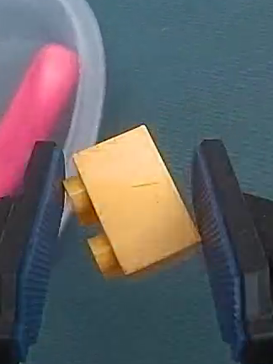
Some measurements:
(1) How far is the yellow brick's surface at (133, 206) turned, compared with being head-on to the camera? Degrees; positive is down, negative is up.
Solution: -14
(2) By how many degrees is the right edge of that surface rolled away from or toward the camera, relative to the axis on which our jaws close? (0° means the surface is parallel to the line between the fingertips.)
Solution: toward by 6 degrees
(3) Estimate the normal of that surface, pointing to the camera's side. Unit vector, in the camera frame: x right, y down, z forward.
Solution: [-0.07, -0.29, -0.95]
